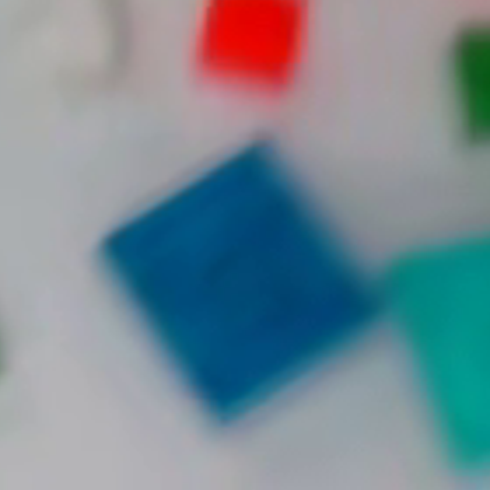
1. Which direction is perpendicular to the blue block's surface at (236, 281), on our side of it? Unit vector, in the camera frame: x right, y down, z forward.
x=-0.01, y=-0.29, z=-0.96
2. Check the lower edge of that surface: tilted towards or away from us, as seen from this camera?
towards
